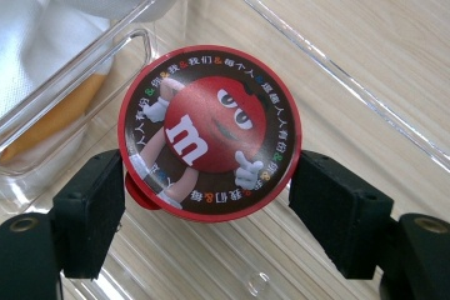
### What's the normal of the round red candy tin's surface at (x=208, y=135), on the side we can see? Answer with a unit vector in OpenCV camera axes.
[0.15, -0.15, -0.98]

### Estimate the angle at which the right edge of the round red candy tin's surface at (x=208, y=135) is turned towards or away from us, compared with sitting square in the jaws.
0°

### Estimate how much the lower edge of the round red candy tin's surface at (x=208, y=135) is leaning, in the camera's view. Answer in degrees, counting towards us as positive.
12

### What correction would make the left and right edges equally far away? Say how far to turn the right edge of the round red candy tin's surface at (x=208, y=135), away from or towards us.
turn it towards us by 5°

